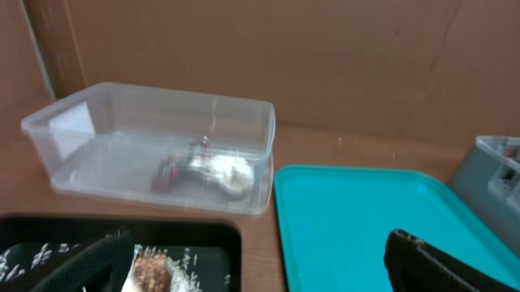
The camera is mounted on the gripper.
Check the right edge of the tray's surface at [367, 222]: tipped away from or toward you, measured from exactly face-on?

Away.

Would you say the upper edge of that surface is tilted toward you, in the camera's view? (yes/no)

No.

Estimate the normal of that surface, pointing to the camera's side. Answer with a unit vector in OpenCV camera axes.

[0.10, -0.86, -0.51]

